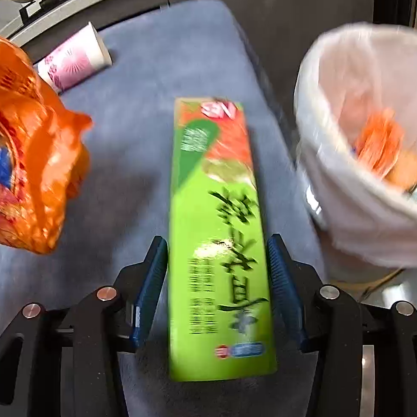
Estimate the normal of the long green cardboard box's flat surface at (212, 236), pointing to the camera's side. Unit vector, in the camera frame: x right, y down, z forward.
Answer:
[0.00, -0.49, -0.87]
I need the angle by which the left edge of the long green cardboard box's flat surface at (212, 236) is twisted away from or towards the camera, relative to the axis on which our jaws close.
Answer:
Towards by 1°
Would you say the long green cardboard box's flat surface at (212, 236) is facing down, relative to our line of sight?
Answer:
No
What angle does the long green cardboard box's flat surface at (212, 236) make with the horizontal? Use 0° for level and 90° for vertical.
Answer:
13°
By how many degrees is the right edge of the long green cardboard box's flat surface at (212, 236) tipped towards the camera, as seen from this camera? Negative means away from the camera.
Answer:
-1
